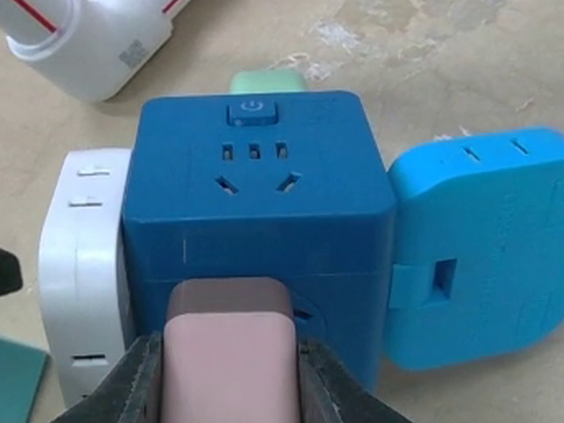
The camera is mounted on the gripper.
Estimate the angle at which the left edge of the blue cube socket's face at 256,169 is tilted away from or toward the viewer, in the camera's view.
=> away from the viewer by 2°
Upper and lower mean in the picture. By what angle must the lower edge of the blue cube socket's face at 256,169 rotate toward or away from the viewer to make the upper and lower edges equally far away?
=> turn it away from the viewer by 55°
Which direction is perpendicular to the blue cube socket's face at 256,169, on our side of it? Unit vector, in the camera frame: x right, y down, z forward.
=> x=0.00, y=-0.78, z=-0.62
